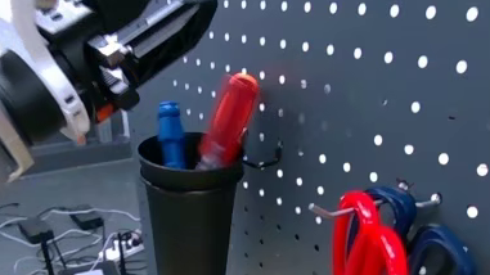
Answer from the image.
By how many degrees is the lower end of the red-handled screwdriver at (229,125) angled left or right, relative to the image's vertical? 21° left
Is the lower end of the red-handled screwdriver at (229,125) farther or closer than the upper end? Farther
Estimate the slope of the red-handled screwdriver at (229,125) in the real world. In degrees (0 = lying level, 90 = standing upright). 66°
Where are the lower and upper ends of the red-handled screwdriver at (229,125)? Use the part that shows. (210,173) and (248,74)
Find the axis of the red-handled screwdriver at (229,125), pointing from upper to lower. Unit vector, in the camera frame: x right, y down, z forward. x=-0.36, y=0.88, z=0.31
